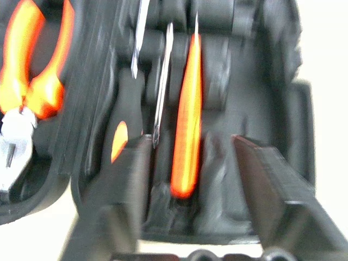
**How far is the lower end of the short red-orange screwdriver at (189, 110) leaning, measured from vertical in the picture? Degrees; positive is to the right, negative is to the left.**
-5

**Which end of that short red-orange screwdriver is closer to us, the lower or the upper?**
the lower end

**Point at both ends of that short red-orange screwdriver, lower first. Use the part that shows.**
(181, 198) and (198, 15)

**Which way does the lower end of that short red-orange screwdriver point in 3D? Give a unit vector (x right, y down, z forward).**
(-0.11, 0.94, -0.33)

